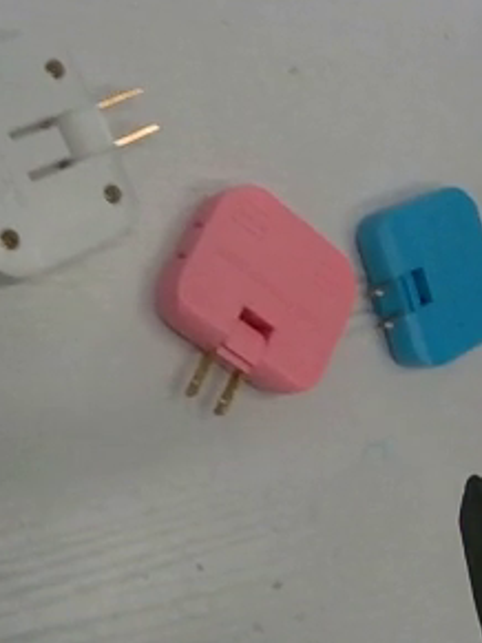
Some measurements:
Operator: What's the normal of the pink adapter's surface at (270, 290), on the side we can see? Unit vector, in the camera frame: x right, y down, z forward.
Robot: (0.53, -0.05, -0.85)
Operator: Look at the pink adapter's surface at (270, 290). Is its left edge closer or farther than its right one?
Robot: closer
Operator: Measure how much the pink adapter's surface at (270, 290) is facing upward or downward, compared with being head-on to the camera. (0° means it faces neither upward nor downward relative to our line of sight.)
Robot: 5 degrees upward
